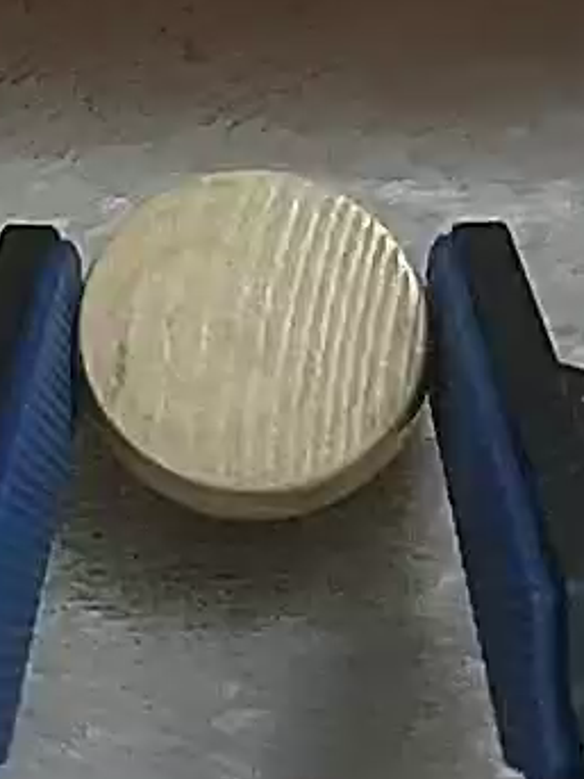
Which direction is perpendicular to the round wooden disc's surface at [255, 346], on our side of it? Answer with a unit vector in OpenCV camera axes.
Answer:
(0.08, -0.21, -0.97)
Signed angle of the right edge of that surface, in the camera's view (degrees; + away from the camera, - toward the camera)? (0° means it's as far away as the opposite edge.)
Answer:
3
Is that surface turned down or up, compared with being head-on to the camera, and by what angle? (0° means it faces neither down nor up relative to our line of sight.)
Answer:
14° up
